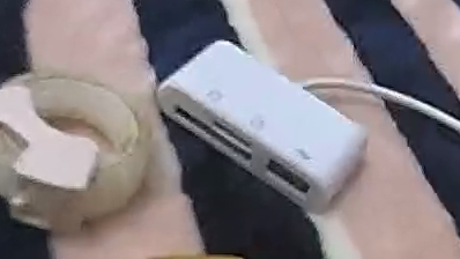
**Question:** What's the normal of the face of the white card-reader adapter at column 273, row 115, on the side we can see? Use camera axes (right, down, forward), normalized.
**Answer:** [0.23, -0.68, -0.70]

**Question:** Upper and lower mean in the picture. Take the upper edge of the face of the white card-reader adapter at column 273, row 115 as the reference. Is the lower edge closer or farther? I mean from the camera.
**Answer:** Closer

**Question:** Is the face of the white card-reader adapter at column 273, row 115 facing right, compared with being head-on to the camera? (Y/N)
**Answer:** Y

